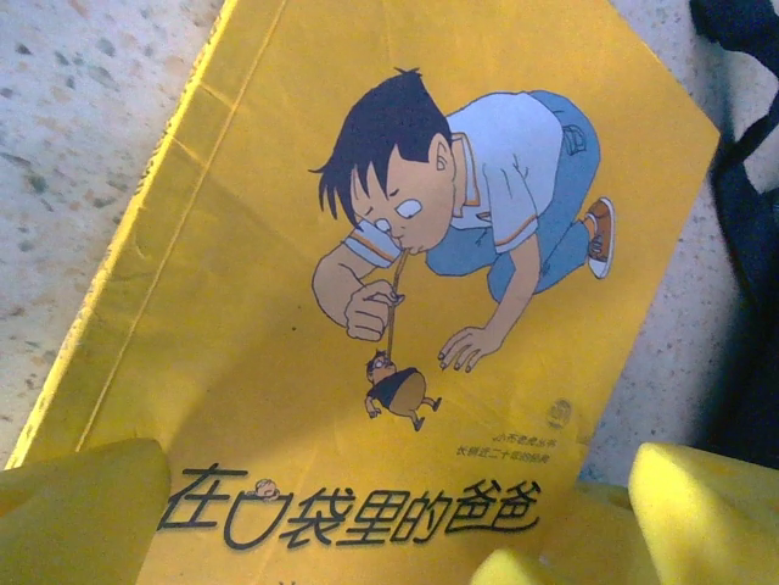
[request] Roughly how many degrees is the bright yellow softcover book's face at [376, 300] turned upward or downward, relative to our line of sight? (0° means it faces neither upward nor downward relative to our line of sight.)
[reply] 12 degrees down
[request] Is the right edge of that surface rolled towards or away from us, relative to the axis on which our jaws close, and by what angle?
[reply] 29 degrees away
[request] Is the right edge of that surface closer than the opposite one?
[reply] no
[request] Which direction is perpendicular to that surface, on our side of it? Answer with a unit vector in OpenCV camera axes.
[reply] x=0.47, y=0.17, z=-0.87
